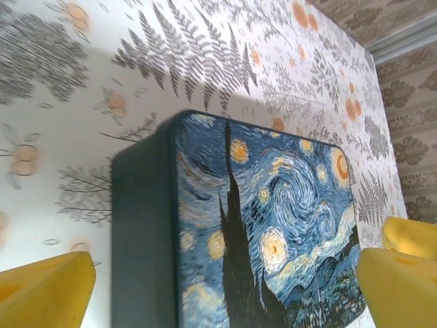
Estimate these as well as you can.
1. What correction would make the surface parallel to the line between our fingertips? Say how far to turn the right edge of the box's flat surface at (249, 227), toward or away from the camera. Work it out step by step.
Normal (right, down, forward): [0.66, -0.17, -0.73]
Line between the fingertips: [1.00, -0.02, -0.02]
Result: turn it toward the camera by 43 degrees
